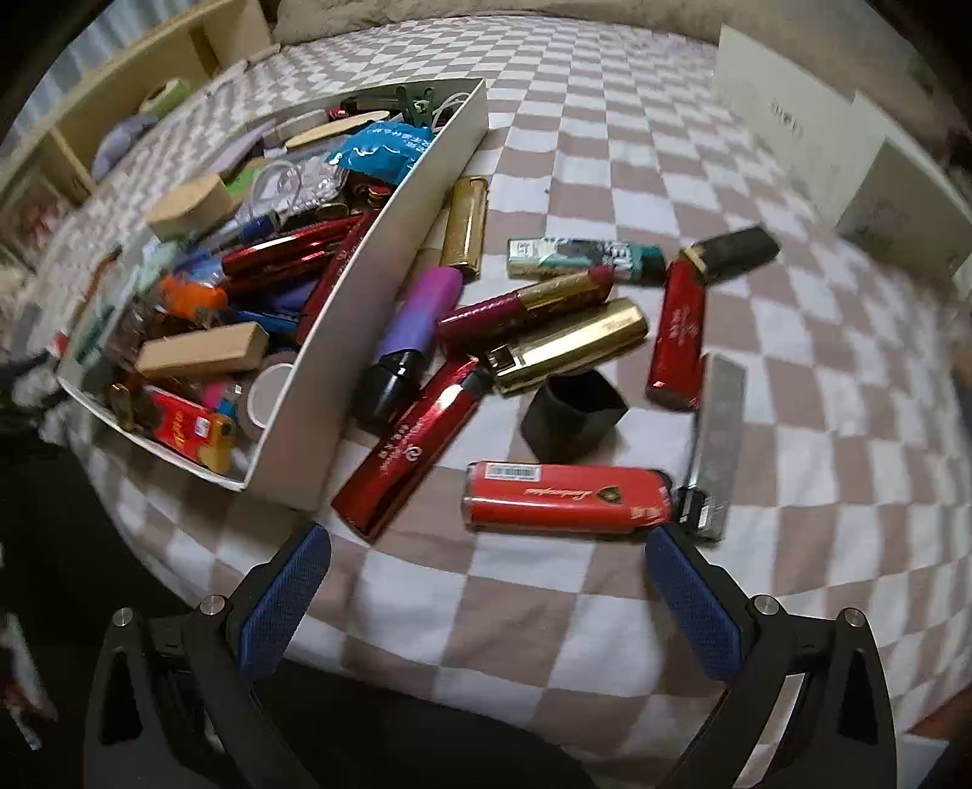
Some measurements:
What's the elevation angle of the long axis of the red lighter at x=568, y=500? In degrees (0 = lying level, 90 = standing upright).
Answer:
1 degree
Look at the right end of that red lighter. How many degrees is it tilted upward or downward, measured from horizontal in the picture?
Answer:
downward by 3 degrees
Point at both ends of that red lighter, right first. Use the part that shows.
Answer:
x=673, y=503 and x=463, y=492
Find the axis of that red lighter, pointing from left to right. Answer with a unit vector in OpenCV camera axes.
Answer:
x=0.99, y=0.06, z=-0.11
